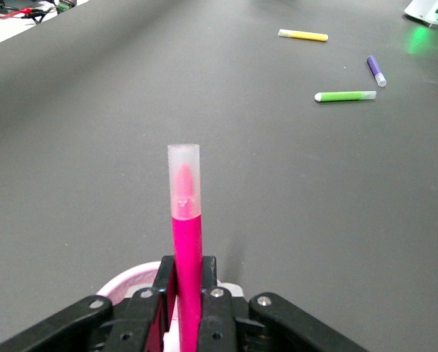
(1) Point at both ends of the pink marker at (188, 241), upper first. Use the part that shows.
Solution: (185, 144) and (191, 351)
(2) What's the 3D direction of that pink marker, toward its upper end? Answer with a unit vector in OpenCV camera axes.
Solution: (0.00, -0.98, -0.21)
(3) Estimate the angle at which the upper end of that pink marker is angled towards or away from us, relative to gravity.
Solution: 34 deg away.
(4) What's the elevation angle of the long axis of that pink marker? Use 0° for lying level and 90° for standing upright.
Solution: 55 deg.
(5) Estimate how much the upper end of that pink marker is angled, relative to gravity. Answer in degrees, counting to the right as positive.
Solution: -9
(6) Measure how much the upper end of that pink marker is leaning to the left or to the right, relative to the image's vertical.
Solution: 2 deg left.
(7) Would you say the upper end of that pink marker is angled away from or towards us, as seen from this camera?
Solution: Towards.
